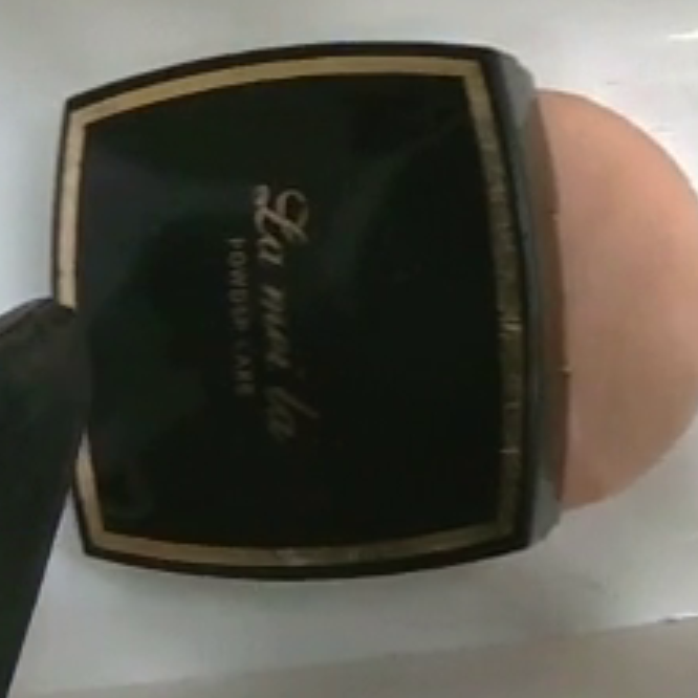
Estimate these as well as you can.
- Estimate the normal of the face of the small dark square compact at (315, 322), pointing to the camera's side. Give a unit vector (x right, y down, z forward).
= [-0.26, 0.04, -0.96]
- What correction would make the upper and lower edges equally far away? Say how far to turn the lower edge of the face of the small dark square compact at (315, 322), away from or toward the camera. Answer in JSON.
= {"turn": "toward", "degrees": 1}
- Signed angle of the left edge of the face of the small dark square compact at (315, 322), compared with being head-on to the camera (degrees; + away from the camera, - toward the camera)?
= 16
